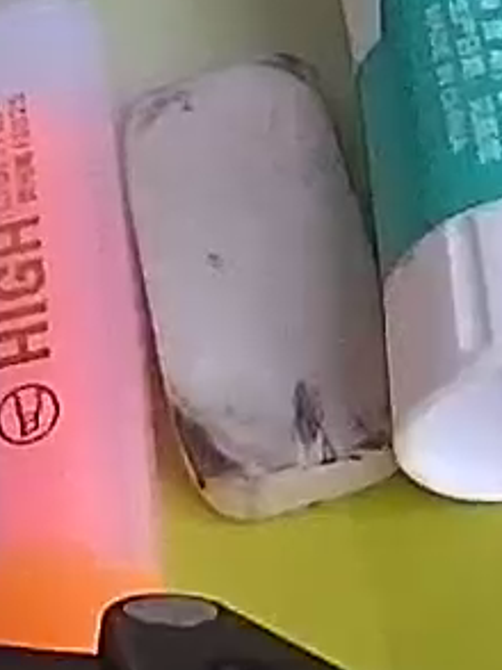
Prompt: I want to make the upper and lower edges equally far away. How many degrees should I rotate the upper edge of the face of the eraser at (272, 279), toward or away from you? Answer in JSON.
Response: {"turn": "toward", "degrees": 32}

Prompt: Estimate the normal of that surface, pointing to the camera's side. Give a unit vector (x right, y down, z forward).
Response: x=-0.17, y=-0.50, z=-0.85

